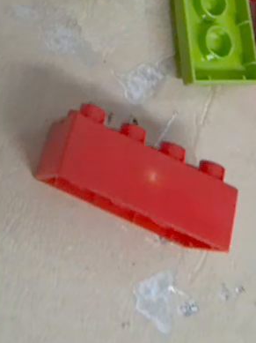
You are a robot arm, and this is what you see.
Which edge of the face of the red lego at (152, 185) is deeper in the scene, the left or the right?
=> the right edge
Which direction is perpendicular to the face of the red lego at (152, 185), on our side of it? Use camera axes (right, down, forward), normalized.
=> [0.36, -0.05, -0.93]
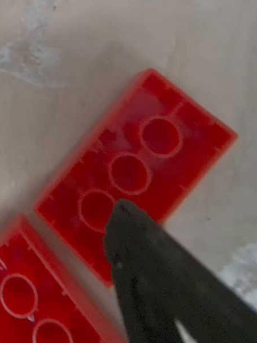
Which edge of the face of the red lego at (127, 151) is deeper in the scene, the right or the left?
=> the right edge
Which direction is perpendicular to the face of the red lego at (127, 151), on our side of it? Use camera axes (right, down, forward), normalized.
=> [0.15, 0.12, -0.98]
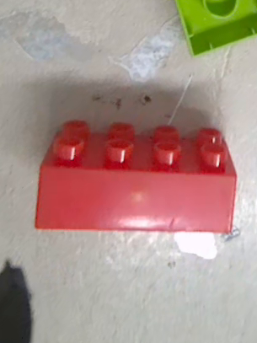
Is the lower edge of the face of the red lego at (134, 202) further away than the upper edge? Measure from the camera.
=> yes
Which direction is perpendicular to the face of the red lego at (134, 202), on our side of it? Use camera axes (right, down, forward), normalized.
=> [-0.03, 0.38, -0.92]
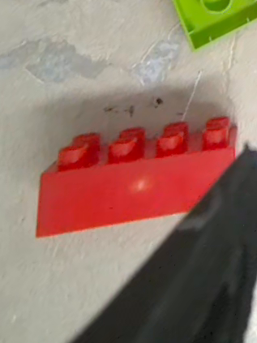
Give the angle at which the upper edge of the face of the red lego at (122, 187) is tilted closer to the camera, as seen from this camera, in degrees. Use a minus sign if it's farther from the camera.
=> 16
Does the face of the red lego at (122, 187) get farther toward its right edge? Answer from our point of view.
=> no
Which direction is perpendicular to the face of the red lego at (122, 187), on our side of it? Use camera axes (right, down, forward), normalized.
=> [-0.17, 0.26, -0.95]
